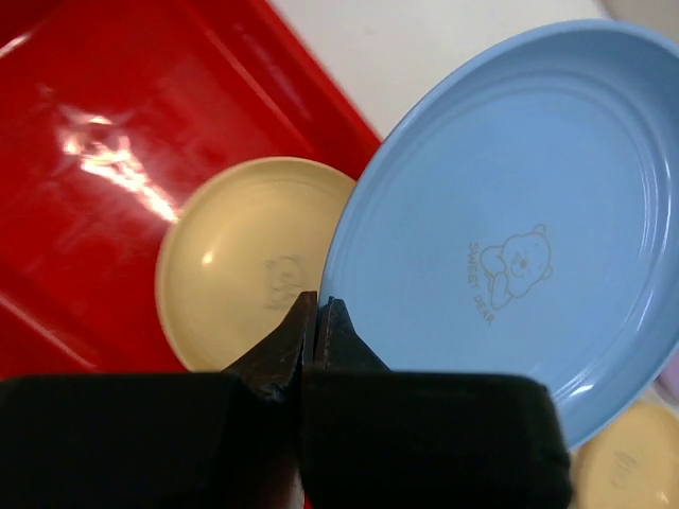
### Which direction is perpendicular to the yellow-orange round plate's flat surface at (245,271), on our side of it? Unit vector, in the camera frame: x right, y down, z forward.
x=0.42, y=0.01, z=-0.91

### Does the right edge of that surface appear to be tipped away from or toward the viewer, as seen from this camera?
Away.

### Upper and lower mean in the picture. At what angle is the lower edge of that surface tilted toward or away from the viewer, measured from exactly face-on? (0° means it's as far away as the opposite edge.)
3° away.

